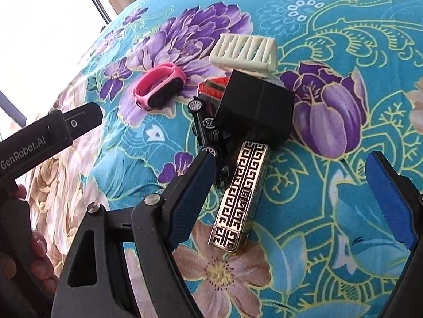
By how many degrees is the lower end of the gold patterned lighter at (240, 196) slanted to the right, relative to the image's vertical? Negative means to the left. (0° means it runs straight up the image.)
-20
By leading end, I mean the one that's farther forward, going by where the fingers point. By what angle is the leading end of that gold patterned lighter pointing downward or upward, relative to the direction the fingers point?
39 deg up
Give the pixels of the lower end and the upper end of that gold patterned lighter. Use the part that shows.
(221, 249) and (260, 143)
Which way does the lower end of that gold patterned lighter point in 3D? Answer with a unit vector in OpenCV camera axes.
(-0.41, 0.89, -0.20)
